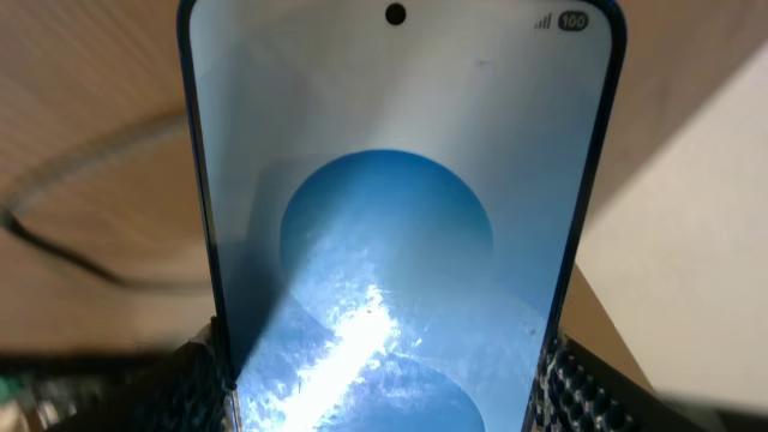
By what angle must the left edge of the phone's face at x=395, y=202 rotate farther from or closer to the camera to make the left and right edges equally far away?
Turn it 1 degree closer to the camera
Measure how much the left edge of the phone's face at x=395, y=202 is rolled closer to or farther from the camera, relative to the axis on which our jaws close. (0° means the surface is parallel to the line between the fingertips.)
2 degrees farther
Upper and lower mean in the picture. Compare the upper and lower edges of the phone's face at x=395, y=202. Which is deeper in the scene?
Lower
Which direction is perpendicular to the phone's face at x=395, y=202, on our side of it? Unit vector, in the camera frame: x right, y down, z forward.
(-0.04, 0.35, -0.94)
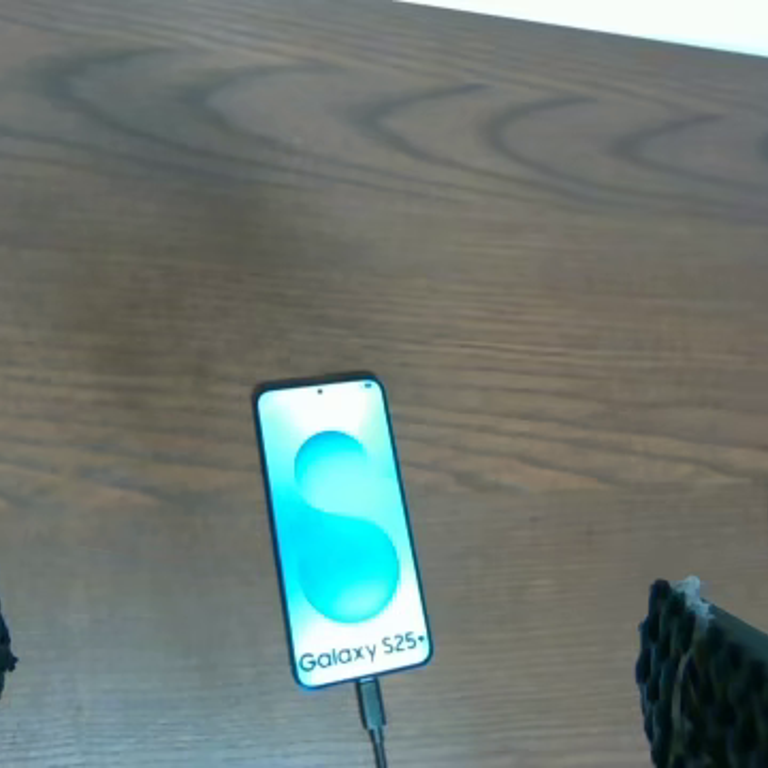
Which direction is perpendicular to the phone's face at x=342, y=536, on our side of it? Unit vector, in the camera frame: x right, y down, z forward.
(0.28, -0.26, -0.92)
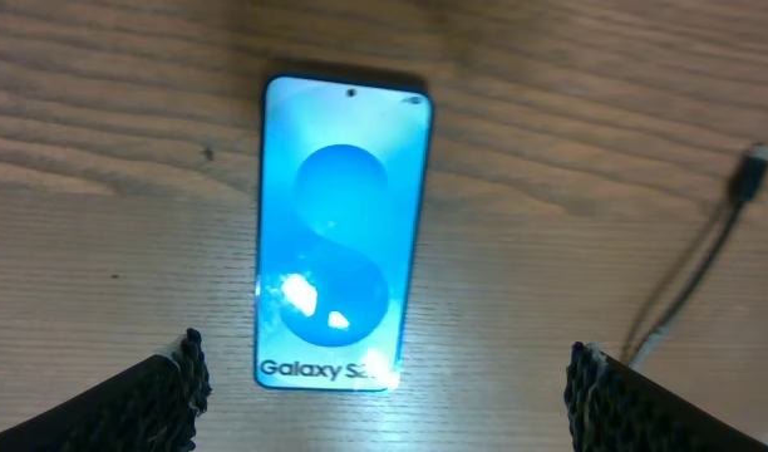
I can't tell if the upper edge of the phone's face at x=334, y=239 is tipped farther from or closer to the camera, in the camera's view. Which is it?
Closer
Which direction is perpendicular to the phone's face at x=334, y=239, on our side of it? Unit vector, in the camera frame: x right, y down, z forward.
(0.10, 0.28, -0.96)
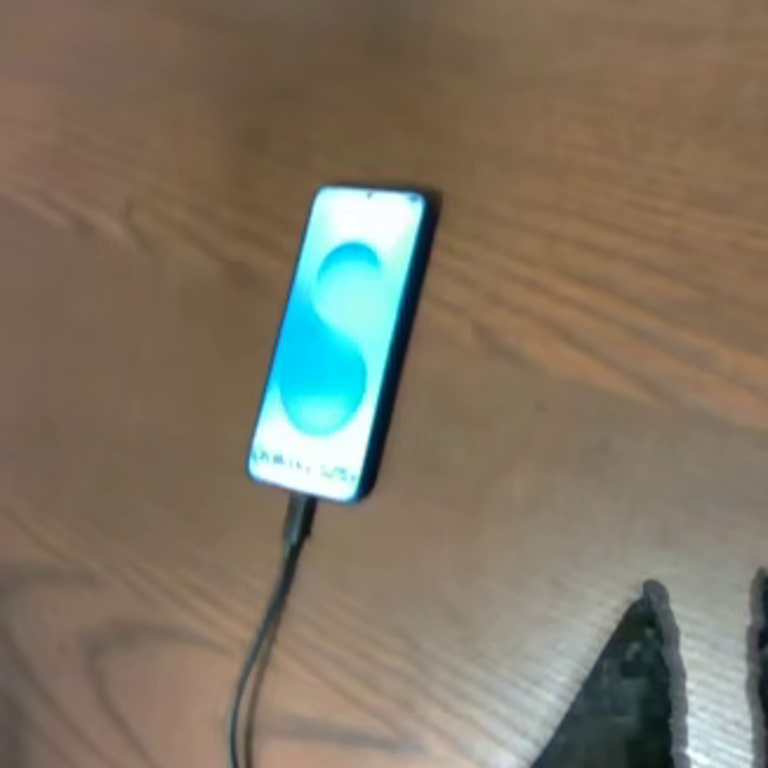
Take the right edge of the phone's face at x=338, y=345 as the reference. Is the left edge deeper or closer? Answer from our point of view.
Deeper
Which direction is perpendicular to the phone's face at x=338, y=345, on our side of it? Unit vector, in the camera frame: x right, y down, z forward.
(-0.63, -0.15, -0.76)
